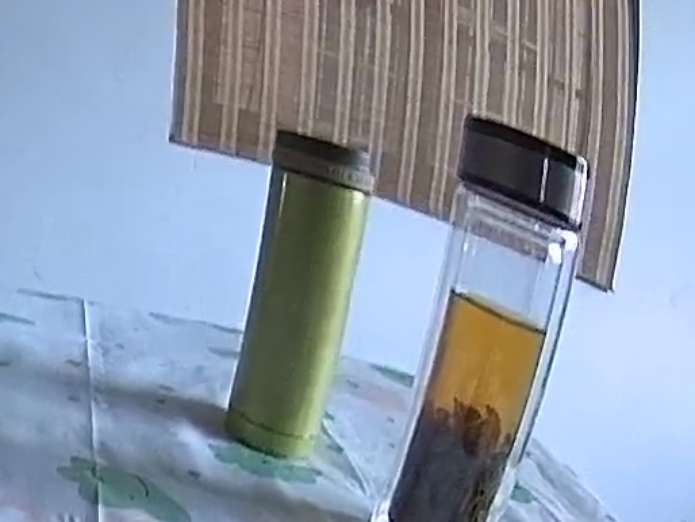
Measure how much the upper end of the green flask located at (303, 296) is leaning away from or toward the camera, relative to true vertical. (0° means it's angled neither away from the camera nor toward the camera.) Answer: 1° away
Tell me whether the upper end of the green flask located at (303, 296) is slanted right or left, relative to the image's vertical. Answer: Right
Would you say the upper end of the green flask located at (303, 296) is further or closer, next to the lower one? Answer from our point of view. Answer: Closer
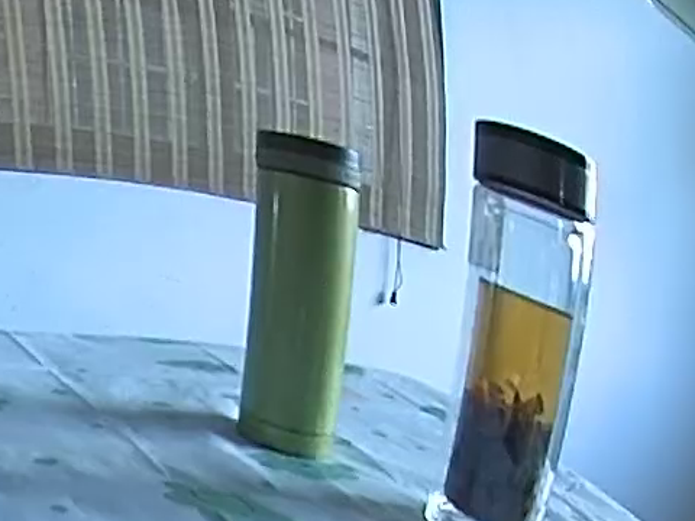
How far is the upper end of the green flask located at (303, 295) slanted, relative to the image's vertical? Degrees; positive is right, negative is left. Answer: 6
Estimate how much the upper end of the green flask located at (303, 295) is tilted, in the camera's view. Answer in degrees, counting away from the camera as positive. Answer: -4
